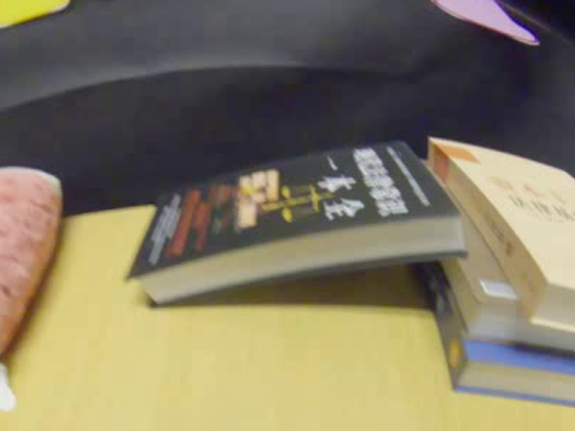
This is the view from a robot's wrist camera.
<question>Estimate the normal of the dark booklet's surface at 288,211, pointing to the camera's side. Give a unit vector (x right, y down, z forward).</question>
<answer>x=-0.35, y=-0.80, z=-0.49</answer>
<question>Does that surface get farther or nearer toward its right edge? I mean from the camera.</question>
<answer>nearer</answer>
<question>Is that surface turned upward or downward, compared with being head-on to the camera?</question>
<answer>up</answer>
